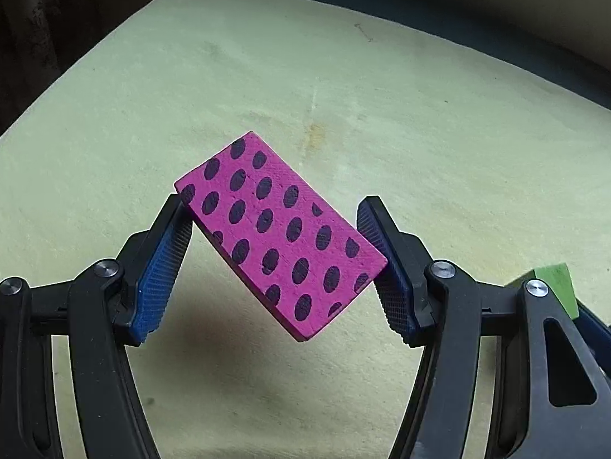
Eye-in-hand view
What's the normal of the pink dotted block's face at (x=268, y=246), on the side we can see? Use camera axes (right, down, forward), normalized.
(0.02, -0.29, -0.96)
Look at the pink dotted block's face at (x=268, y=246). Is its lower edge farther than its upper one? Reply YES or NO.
NO
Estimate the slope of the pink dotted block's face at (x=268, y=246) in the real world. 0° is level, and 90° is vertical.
10°
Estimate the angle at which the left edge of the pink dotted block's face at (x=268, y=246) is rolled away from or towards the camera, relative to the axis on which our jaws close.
4° away
